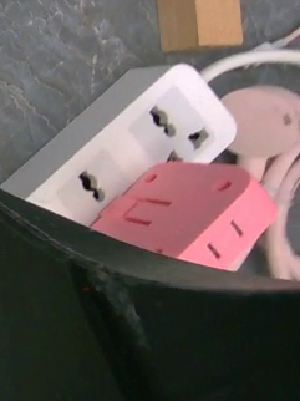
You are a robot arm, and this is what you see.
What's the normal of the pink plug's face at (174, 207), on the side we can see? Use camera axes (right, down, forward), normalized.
[-0.48, -0.72, -0.50]

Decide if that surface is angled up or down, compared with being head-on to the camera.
up

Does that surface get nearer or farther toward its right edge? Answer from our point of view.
nearer

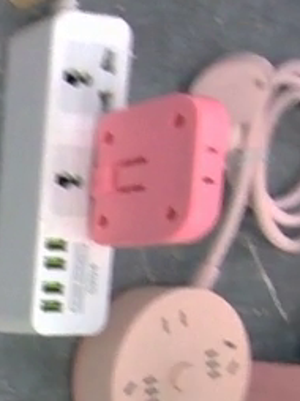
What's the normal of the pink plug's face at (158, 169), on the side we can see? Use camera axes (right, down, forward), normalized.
[-0.67, -0.06, -0.74]

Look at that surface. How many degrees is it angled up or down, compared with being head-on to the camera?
6 degrees up

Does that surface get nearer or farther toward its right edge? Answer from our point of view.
nearer

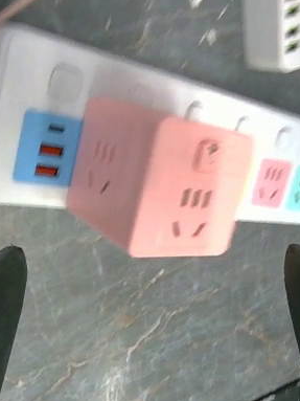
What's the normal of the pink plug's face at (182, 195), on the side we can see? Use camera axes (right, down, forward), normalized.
[0.56, 0.30, -0.77]

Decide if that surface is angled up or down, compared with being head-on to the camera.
down

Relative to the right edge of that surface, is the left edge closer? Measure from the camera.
yes

